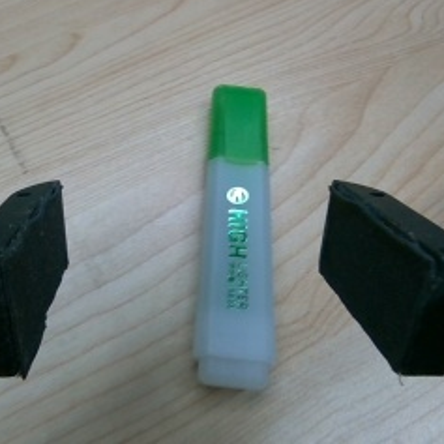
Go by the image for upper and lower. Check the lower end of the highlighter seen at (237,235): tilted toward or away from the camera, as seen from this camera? toward
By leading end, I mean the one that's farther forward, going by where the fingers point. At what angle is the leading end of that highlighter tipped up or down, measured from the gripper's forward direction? 45 degrees up
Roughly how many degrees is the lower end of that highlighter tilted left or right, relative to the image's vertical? 0 degrees
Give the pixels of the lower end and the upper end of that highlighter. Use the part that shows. (237,389) and (237,86)
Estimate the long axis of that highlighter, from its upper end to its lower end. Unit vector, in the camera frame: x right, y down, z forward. (-0.02, 0.88, -0.47)
